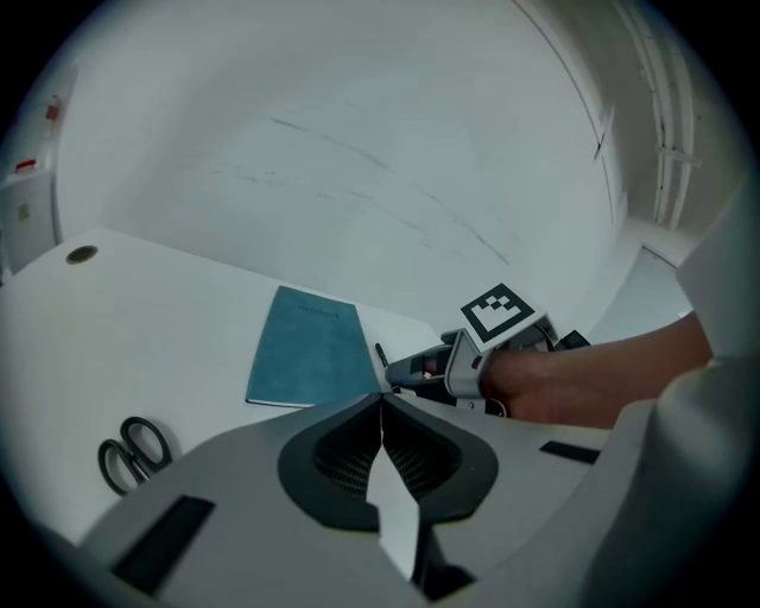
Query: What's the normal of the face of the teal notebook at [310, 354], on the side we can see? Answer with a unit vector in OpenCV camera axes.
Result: x=0.45, y=-0.79, z=-0.42
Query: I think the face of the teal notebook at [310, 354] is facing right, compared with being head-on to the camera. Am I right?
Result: Yes.
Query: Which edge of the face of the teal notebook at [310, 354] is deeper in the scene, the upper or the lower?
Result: Upper.
